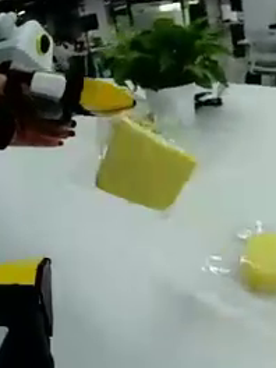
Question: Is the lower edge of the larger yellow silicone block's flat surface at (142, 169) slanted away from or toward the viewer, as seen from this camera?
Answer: Away.

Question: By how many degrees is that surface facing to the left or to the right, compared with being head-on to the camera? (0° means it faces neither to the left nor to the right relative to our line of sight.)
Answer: 7 degrees right.

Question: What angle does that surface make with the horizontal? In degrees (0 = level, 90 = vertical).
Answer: 89 degrees.

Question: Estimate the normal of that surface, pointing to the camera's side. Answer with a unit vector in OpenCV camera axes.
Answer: [0.09, 0.47, -0.88]

